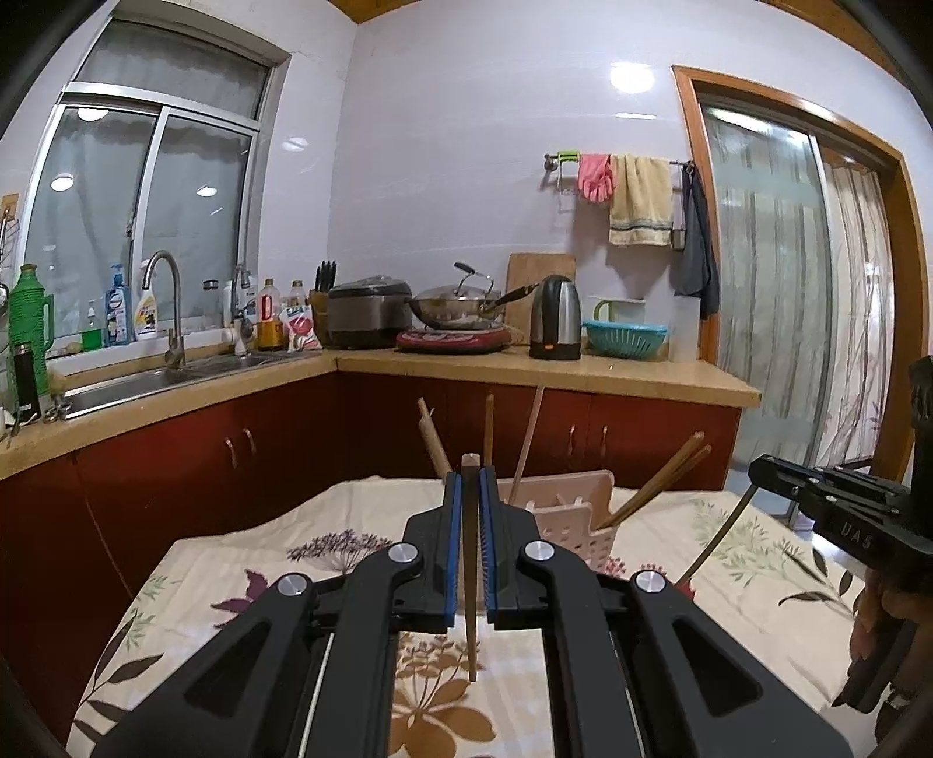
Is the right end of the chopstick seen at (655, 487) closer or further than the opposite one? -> Closer
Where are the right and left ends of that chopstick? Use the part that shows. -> (707, 437) and (599, 532)
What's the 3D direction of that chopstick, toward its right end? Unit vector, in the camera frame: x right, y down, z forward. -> (0.47, -0.74, -0.49)
